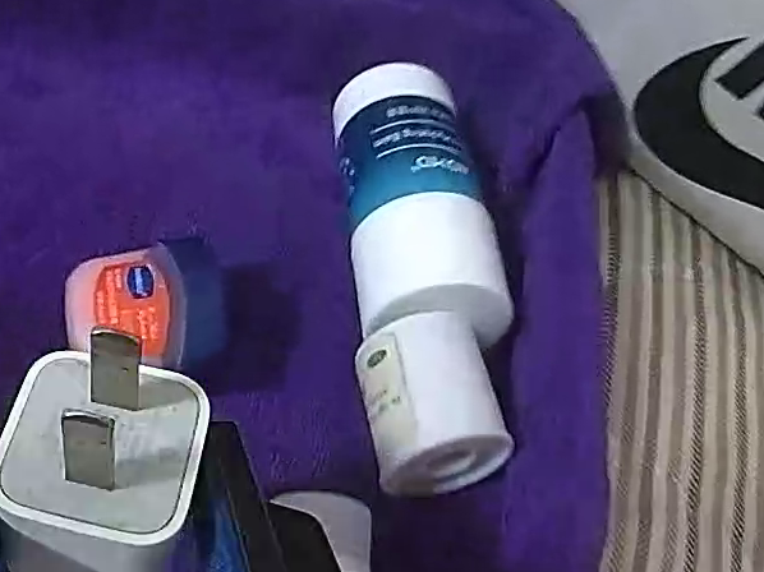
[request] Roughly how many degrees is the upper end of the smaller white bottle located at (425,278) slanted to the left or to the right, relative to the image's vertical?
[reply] to the left by 7 degrees
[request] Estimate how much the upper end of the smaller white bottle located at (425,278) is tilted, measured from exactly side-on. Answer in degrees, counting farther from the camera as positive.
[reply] 32
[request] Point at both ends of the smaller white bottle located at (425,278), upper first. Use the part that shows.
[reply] (392,62) and (442,495)
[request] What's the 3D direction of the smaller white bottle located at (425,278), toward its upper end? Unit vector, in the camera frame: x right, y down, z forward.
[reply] [-0.08, -0.87, 0.48]
